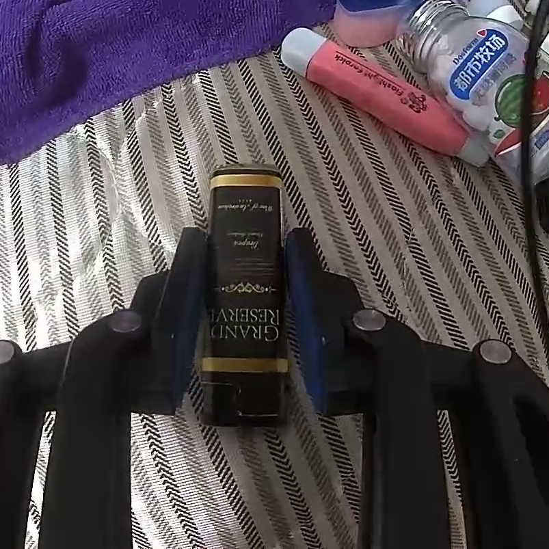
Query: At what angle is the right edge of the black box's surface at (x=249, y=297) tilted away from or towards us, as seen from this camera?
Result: 2° away
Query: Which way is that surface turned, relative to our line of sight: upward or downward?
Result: up
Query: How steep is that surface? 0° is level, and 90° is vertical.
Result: 2°
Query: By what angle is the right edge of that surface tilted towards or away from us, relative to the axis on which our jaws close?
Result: 0°
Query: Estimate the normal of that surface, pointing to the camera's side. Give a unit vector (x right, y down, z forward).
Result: (0.08, -0.22, -0.97)
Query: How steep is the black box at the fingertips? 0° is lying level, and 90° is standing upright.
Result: 1°
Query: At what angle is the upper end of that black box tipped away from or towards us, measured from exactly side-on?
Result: 10° away
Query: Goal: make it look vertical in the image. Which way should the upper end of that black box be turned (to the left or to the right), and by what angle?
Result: turn it 1° left
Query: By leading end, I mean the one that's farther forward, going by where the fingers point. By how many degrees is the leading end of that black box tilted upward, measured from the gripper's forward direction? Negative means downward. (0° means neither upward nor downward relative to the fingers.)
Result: 43
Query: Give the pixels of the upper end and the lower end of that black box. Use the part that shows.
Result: (x=247, y=165) and (x=245, y=426)
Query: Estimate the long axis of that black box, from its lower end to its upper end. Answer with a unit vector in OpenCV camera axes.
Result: (-0.02, -0.98, 0.21)
